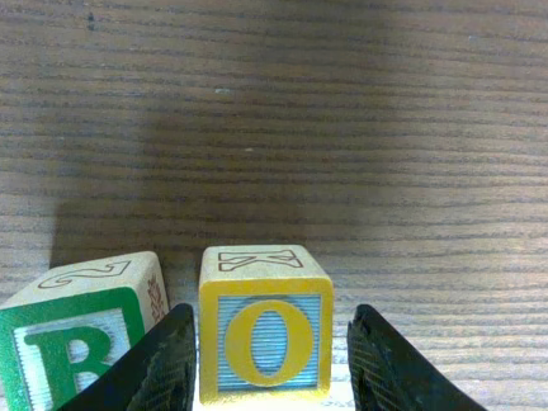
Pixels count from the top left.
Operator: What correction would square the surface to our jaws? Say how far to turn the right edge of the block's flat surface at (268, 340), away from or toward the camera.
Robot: Turn it toward the camera by 6°
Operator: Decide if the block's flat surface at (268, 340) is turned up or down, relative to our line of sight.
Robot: Down
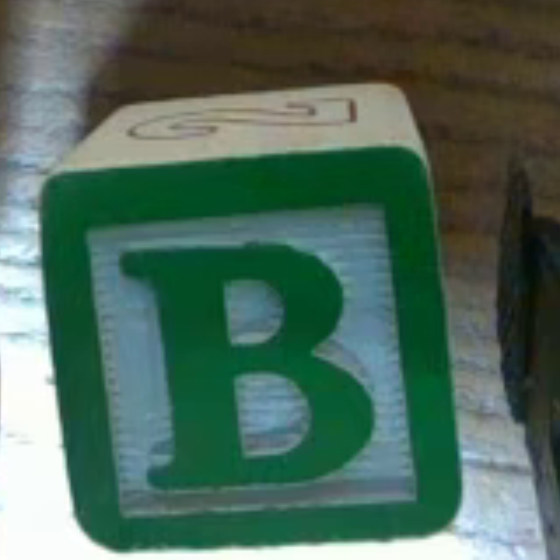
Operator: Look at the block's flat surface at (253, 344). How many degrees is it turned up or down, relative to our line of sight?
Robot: Down by 21°
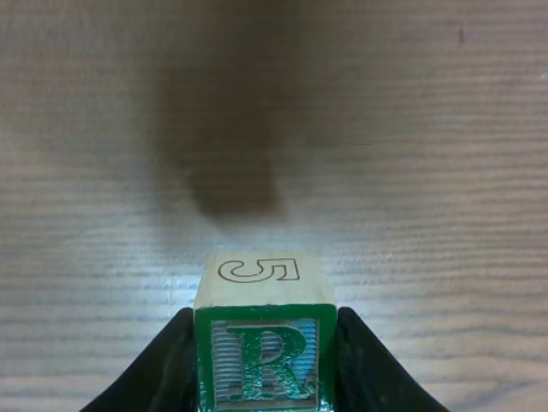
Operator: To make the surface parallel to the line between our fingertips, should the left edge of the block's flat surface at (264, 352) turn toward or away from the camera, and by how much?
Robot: 0°
